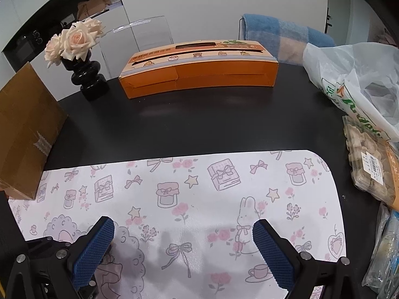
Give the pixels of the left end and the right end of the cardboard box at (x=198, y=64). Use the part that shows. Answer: (x=119, y=81) and (x=278, y=64)
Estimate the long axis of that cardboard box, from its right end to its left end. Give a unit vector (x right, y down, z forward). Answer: x=-0.99, y=0.08, z=0.07
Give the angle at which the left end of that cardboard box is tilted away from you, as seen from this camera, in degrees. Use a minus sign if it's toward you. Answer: 1
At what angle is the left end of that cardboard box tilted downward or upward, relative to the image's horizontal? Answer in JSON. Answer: {"direction": "down", "degrees": 6}
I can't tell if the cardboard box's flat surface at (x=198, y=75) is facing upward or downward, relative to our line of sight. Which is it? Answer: down
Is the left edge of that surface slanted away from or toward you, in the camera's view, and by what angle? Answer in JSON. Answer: {"direction": "toward", "degrees": 2}
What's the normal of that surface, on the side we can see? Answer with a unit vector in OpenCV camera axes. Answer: x=0.03, y=0.81, z=-0.58
